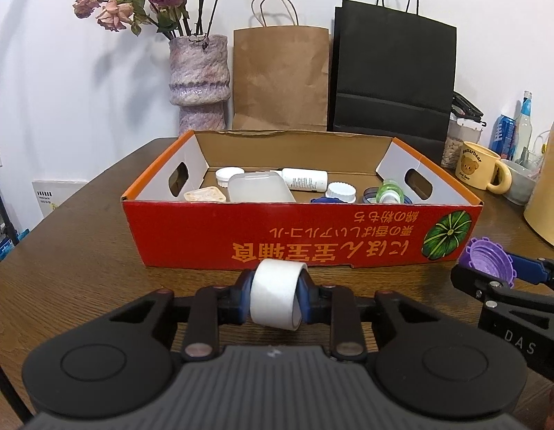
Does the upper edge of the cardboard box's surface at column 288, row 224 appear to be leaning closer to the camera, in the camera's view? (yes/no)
yes
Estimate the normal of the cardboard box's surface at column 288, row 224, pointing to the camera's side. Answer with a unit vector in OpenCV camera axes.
[0.04, 0.57, -0.82]
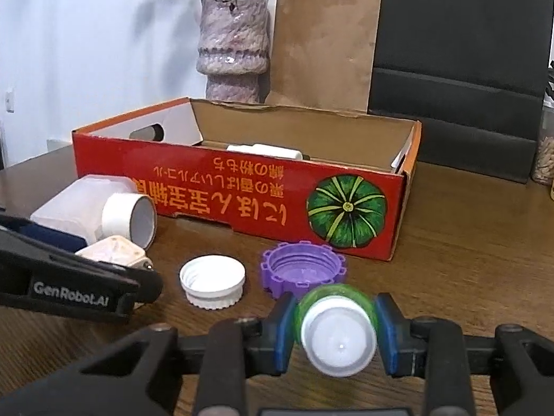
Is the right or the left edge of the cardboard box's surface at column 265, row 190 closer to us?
right
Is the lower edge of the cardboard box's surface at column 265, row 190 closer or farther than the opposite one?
farther
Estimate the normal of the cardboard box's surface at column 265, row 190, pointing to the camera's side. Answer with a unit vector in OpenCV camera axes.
[-0.37, 0.42, -0.83]
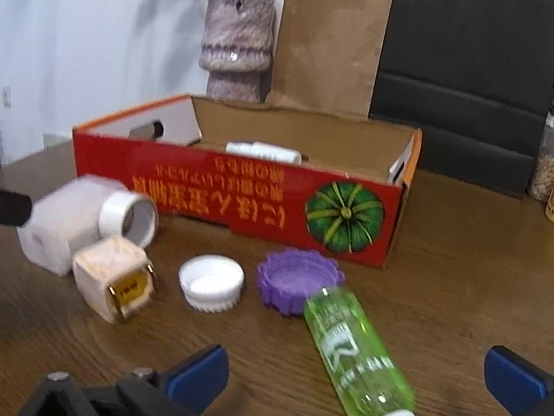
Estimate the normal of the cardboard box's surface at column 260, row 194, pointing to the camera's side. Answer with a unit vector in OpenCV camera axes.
[-0.37, 0.41, -0.83]
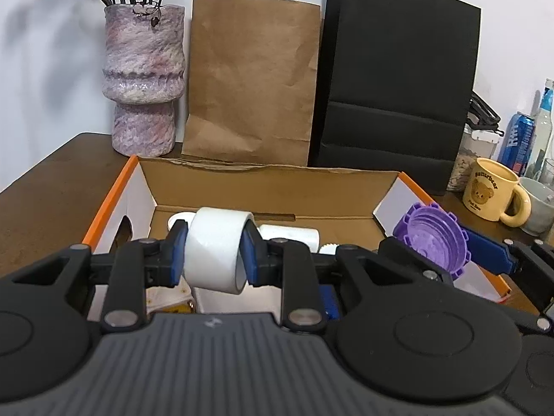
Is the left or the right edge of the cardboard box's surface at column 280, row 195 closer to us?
left
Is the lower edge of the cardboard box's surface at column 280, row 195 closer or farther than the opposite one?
farther
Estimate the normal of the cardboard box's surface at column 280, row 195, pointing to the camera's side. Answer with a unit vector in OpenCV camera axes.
[0.16, 0.55, -0.82]
